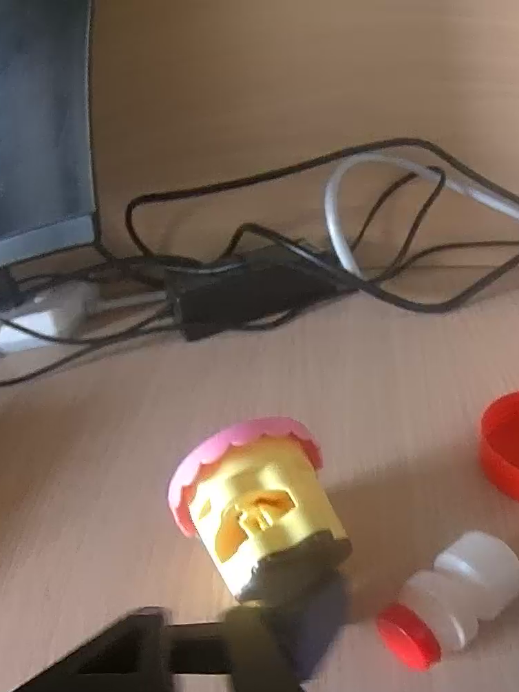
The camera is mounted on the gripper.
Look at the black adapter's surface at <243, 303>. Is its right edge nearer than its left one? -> no
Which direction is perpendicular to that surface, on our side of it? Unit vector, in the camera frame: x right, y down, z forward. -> x=0.22, y=0.17, z=-0.96
